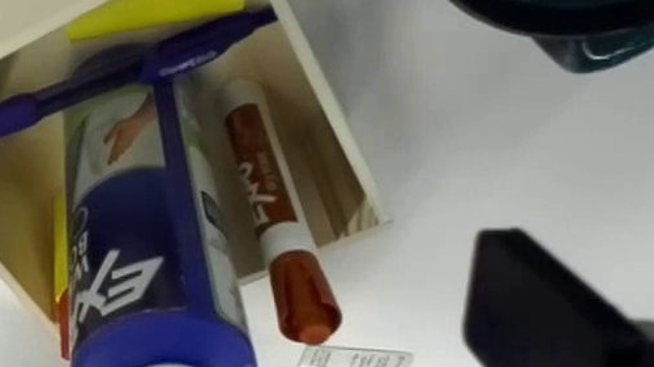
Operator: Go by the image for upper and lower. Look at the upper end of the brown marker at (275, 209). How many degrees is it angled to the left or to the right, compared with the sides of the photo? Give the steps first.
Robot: Ends: upper (234, 79); lower (318, 344)
Result: 18 degrees to the left
